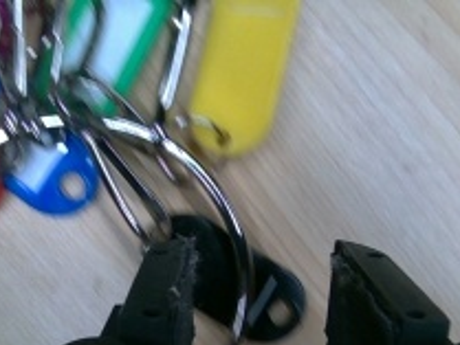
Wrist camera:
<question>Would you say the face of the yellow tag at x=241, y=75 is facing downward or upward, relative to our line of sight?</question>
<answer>Up.</answer>
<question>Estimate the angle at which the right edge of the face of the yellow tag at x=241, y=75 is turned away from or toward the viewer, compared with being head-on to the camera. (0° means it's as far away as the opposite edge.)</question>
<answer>Toward by 2 deg.</answer>
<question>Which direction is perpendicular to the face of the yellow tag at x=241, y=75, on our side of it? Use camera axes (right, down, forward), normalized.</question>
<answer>[-0.05, -0.15, -0.99]</answer>
